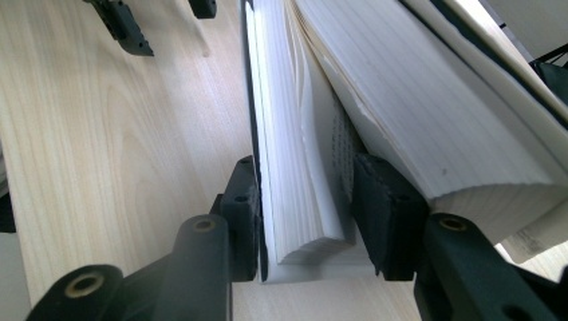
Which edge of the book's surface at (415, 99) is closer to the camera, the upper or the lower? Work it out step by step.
Normal (right, down, forward): [-0.15, -0.39, -0.91]
Result: the lower edge
